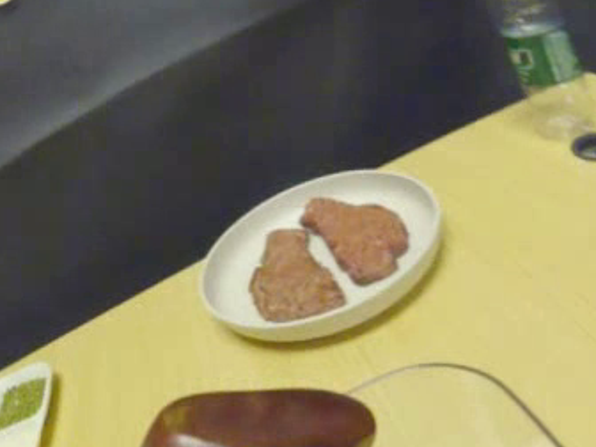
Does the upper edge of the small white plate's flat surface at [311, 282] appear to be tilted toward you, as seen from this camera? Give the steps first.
Normal (right, down, forward): x=-0.40, y=-0.78, z=-0.49
Result: no
